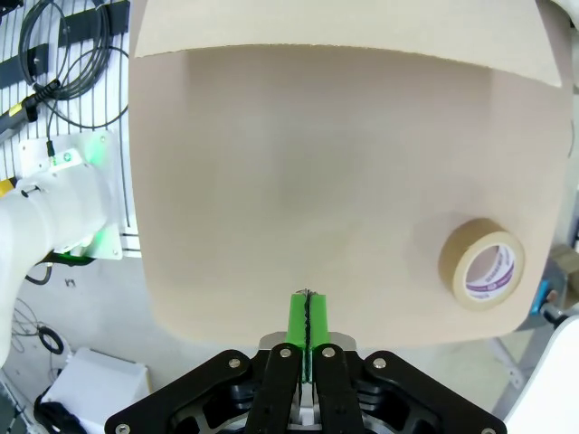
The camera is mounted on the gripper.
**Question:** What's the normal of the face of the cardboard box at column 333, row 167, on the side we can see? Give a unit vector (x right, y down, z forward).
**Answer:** x=-0.02, y=0.31, z=-0.95

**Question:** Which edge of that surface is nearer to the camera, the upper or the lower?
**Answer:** upper

